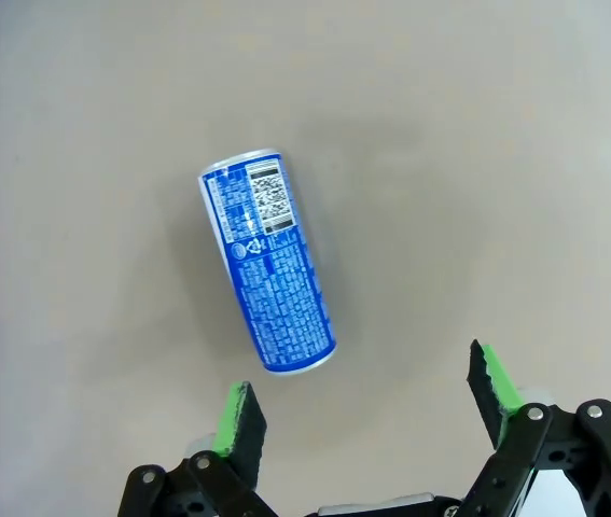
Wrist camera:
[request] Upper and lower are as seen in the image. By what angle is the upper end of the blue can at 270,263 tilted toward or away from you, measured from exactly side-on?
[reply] 11 degrees toward me
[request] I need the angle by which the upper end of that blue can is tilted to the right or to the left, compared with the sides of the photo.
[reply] 17 degrees to the left
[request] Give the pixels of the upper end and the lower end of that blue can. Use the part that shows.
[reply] 239,155 and 304,370
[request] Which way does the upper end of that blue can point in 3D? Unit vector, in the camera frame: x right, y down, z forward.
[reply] x=-0.27, y=-0.95, z=-0.18
